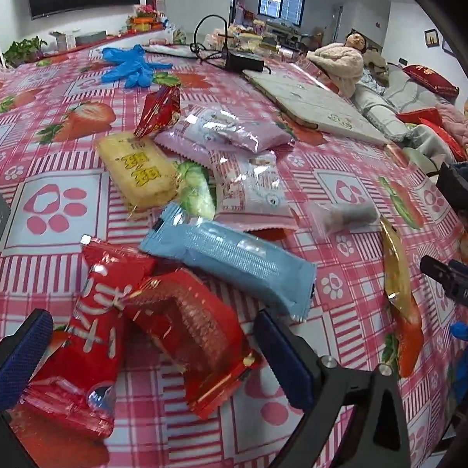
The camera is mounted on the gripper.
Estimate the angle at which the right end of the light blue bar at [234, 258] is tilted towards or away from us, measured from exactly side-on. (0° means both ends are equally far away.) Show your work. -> Ends: right [316, 296]; left [149, 221]
Axis, left to right (right, down, forward): x=0.92, y=0.39, z=0.06
Result: Away by 6 degrees
